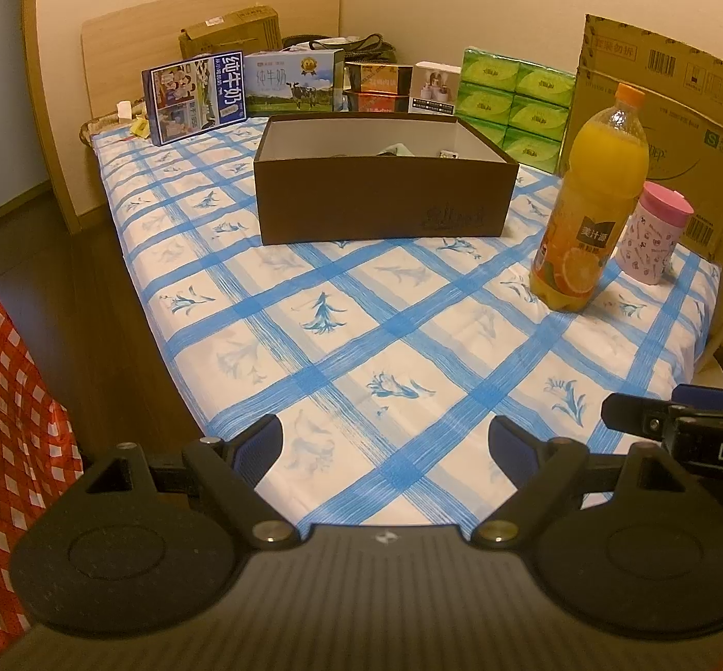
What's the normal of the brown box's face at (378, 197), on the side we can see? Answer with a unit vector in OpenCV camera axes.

[0.13, 0.72, -0.68]

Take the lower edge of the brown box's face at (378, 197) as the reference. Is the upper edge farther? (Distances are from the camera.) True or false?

false

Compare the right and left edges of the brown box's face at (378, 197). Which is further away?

the right edge

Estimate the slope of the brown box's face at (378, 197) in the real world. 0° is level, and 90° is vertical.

90°

